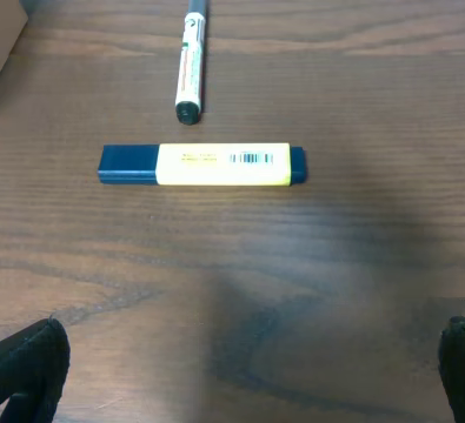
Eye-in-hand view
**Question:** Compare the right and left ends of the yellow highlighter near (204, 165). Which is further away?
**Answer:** The left end

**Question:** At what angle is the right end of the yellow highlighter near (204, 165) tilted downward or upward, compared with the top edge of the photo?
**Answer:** 0°

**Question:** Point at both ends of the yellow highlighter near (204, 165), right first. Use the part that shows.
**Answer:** (305, 164) and (97, 165)

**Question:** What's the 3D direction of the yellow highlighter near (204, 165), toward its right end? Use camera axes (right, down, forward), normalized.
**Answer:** (1.00, 0.00, -0.07)

